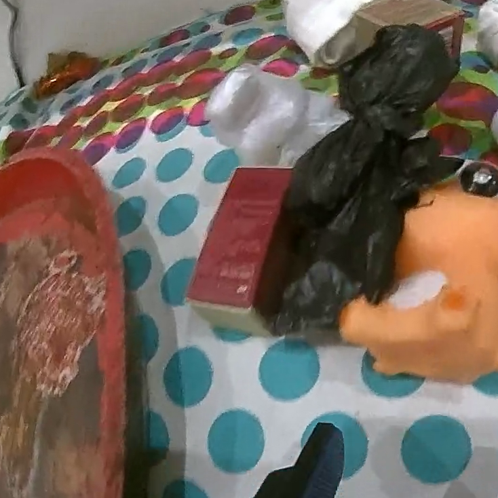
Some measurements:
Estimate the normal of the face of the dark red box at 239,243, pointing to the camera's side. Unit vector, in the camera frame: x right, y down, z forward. [-0.34, -0.50, -0.80]
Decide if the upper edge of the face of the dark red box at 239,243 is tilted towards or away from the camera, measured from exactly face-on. away from the camera
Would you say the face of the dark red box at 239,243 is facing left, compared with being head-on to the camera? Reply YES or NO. YES
